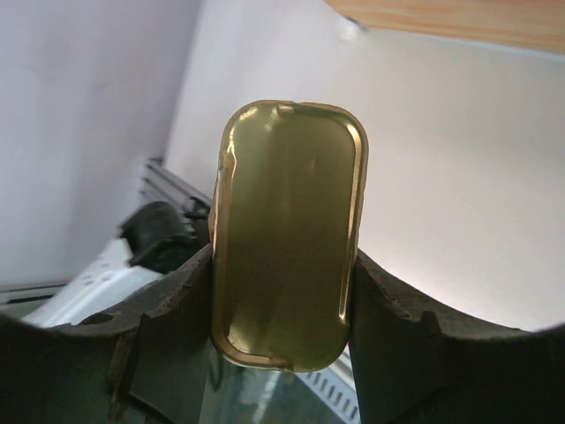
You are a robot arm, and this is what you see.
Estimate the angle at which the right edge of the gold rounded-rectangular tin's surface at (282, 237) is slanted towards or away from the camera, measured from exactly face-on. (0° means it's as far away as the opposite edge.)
towards by 1 degree

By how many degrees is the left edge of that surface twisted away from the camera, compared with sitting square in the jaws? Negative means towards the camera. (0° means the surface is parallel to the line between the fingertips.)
2

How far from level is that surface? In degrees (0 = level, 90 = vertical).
42 degrees

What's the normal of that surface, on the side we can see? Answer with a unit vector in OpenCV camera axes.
[-0.02, 0.00, -1.00]

